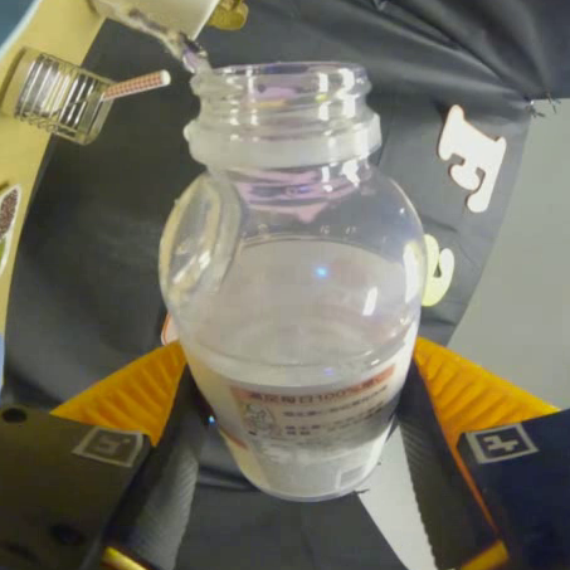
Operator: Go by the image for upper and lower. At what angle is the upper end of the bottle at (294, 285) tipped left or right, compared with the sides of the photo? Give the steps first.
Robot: Ends: upper (279, 63); lower (316, 500)
Result: 5° left
